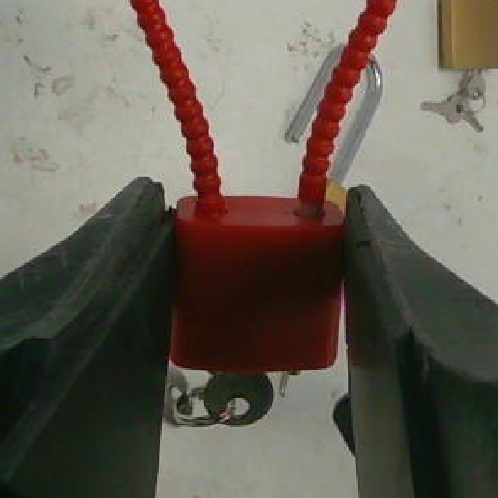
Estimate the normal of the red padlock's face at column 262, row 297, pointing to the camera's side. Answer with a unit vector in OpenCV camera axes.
(0.13, 0.45, -0.88)
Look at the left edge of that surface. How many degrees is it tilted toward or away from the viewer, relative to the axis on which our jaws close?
Toward the viewer by 11 degrees.
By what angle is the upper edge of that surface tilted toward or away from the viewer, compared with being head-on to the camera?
Toward the viewer by 31 degrees.
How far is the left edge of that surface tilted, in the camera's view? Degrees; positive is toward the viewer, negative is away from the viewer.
10
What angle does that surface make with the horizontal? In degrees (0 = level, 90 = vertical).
36 degrees.
